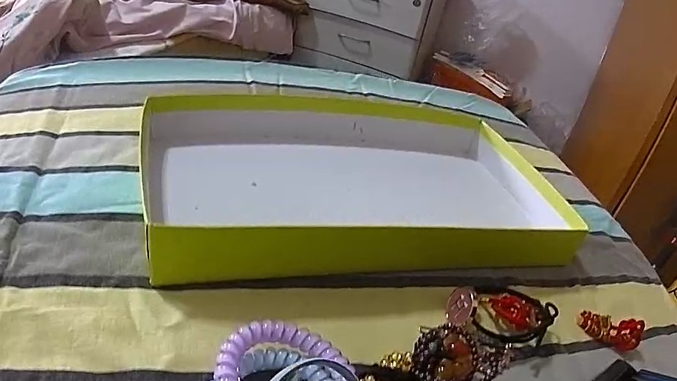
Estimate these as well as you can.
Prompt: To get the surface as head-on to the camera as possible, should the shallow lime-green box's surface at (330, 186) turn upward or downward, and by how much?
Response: Turn it 57° downward

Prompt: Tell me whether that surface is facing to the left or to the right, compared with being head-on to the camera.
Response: To the right

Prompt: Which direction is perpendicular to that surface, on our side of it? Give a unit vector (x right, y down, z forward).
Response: (0.24, -0.82, -0.53)

